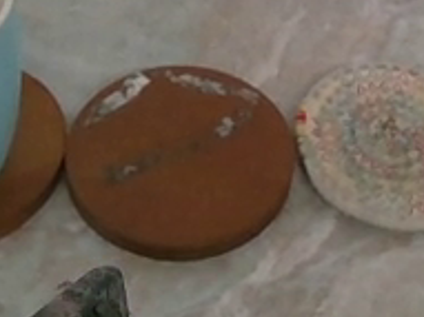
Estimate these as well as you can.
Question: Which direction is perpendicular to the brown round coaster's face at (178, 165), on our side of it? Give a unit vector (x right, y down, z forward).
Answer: x=0.06, y=-0.60, z=-0.80

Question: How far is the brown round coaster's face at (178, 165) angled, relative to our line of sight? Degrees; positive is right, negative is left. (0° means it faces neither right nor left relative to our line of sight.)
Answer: 2

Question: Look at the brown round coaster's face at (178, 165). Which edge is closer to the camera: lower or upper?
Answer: the lower edge

